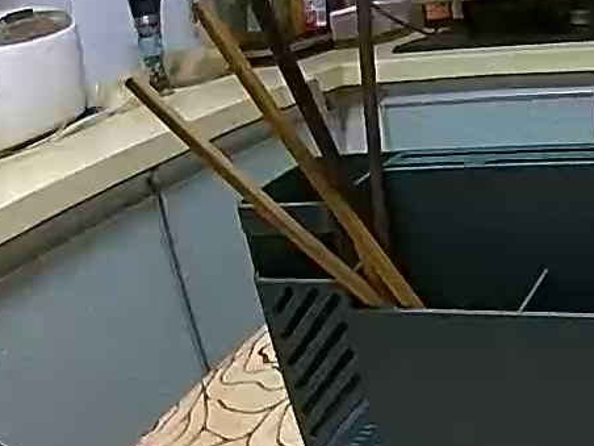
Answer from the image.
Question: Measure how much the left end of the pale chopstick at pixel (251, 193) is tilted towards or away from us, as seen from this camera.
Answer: 5° towards

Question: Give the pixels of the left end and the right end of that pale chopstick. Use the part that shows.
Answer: (127, 77) and (380, 306)

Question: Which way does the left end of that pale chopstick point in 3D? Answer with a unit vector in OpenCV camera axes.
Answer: (-0.75, -0.65, -0.15)

